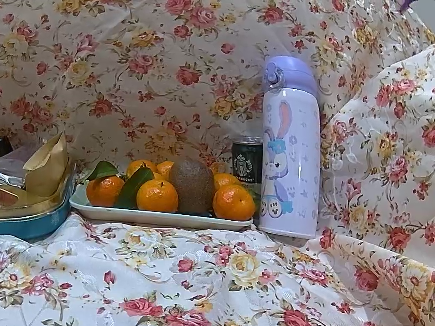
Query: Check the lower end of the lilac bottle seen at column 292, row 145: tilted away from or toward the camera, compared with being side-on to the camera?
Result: toward the camera
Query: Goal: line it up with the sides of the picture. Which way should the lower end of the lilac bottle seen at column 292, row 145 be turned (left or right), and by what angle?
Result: turn it left by 1°
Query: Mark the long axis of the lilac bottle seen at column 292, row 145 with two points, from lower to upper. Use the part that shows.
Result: column 289, row 236 and column 285, row 56
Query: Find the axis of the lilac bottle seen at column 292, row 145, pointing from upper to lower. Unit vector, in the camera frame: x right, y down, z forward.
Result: [-0.05, 0.99, -0.15]
